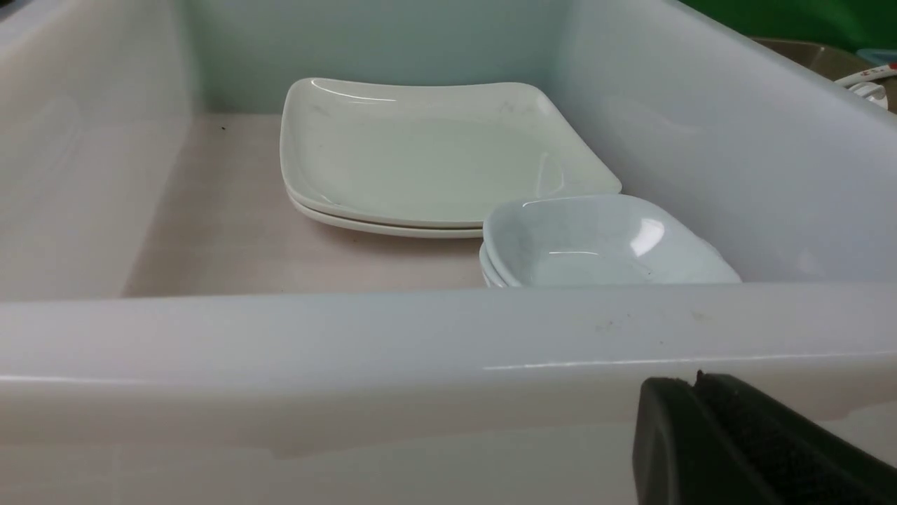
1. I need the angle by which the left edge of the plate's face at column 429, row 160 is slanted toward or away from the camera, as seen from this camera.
7 deg toward
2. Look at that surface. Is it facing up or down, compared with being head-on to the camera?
up
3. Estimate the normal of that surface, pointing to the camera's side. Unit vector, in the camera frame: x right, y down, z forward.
x=0.08, y=-0.81, z=-0.59
